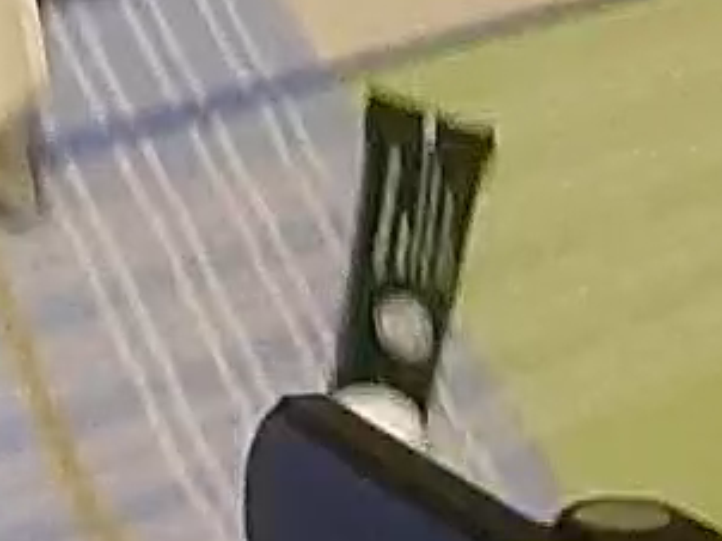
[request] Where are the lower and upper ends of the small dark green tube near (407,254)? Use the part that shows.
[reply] (376,413) and (434,94)
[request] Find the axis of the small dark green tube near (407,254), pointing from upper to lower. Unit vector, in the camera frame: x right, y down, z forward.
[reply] [-0.14, 0.70, -0.70]
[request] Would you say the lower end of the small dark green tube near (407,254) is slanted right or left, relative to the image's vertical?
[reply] Left.
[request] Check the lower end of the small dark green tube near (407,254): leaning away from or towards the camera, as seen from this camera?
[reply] Towards the camera.
